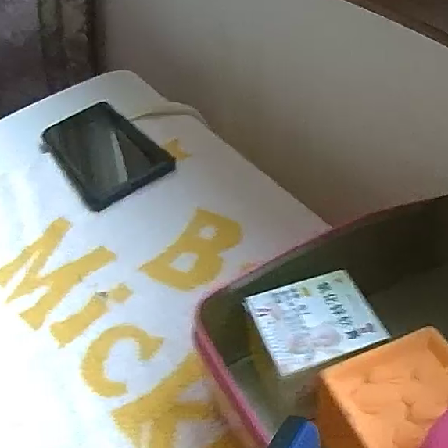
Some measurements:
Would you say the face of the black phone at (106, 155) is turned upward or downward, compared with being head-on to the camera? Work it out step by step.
Normal (right, down, forward): (-0.11, -0.75, -0.65)
Result: Up
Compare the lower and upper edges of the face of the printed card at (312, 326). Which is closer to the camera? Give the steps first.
Normal (right, down, forward): (-0.06, -0.77, -0.63)
Result: Lower
